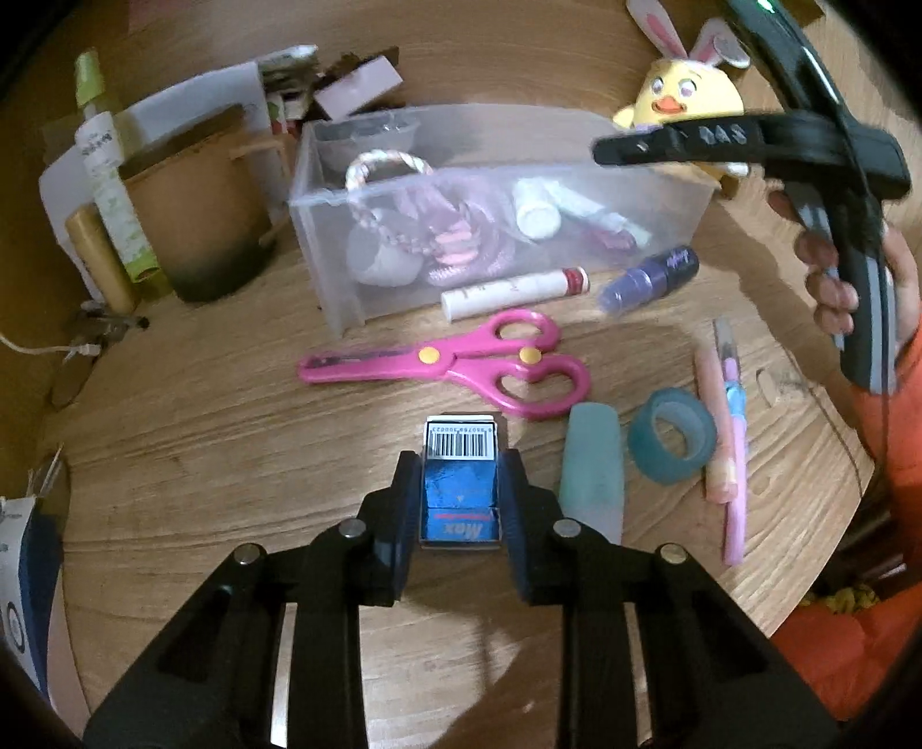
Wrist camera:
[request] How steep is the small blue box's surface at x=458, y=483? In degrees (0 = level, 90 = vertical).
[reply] 5°.
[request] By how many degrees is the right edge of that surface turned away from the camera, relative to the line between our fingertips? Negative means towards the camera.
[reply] -3
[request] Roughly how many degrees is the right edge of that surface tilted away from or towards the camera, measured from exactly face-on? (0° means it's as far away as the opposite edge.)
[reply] Towards by 3°.
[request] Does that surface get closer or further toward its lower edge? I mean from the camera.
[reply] Closer.
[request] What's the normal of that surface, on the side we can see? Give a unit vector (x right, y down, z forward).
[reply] [-0.04, -0.54, -0.84]
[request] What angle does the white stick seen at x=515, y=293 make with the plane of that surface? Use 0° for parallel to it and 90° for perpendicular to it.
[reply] 4°.
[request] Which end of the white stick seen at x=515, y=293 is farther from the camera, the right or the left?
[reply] Right.
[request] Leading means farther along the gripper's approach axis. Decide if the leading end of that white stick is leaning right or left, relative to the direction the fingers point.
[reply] Right.
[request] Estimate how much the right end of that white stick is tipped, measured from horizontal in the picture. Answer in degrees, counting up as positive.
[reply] 12
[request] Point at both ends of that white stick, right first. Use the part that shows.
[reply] x=589, y=278 and x=442, y=309
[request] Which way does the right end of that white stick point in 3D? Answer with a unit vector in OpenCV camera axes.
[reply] [0.94, -0.26, 0.20]
